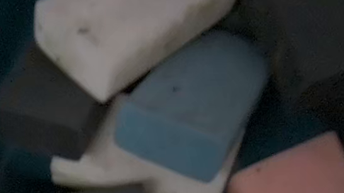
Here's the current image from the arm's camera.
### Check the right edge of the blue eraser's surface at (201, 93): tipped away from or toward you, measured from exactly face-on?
Away from me

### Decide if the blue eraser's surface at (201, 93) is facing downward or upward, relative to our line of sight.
Upward

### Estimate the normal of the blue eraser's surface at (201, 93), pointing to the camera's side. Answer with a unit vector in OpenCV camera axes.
x=0.23, y=-0.82, z=-0.53

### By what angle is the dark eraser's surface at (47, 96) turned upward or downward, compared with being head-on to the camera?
47° upward

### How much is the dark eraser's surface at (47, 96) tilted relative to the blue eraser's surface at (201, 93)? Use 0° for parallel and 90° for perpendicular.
13°

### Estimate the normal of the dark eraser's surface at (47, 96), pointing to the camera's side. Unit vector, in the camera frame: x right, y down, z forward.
x=0.12, y=-0.72, z=-0.69

